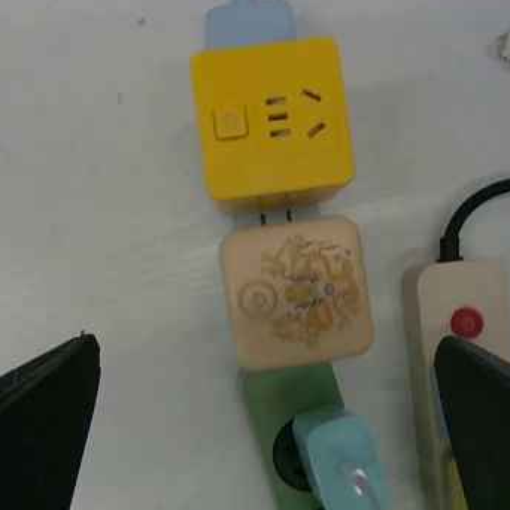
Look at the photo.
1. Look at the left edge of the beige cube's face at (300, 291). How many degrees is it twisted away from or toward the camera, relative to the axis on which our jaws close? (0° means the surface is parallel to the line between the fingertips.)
Toward by 3°
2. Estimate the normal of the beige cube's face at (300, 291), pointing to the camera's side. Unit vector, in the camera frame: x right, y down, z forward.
(0.03, -0.04, -1.00)
